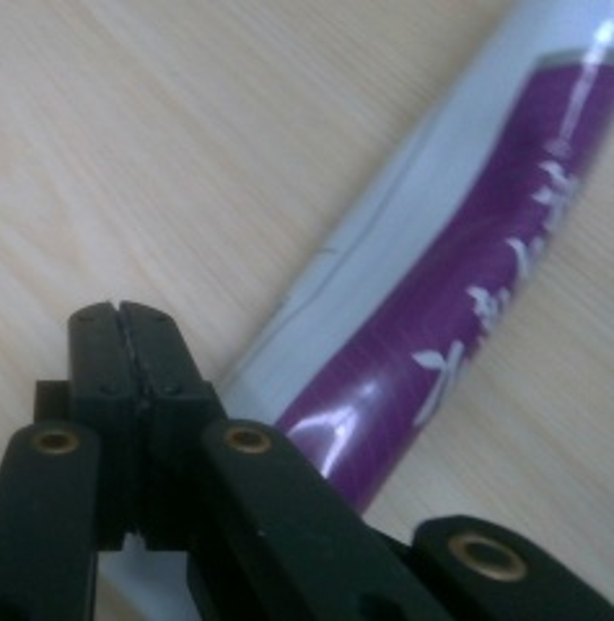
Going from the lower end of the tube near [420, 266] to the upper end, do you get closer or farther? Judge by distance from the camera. farther
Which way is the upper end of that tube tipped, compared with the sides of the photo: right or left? right
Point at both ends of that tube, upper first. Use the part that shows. [605, 0] and [287, 463]
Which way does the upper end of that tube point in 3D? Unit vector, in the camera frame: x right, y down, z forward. (0.50, -0.74, 0.45)
